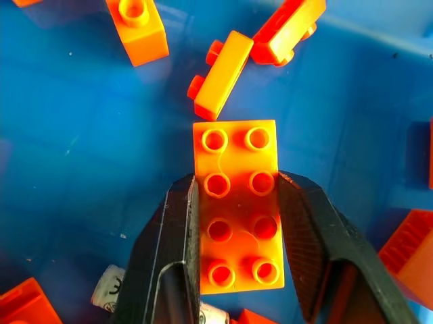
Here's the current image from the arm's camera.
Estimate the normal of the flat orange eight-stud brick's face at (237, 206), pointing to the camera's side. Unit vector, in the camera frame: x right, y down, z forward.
x=0.04, y=-0.07, z=-1.00
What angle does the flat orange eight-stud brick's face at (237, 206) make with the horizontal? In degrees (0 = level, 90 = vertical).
3°
